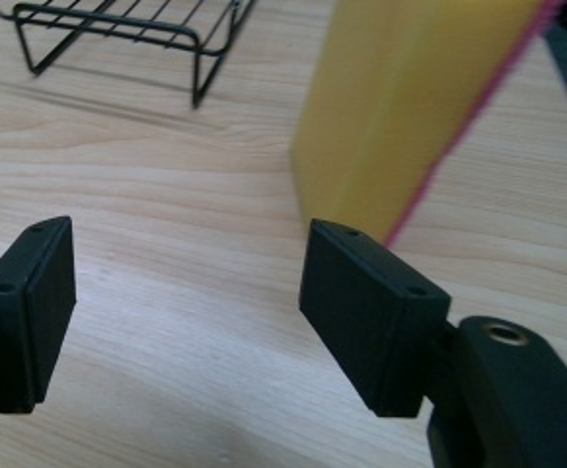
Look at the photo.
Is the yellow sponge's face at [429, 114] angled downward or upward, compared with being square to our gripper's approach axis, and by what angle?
down by 34°
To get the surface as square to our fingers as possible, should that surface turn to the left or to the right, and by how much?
turn it right by 8°
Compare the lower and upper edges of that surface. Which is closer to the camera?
upper
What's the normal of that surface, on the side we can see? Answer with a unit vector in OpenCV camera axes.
(0.07, 0.78, -0.62)
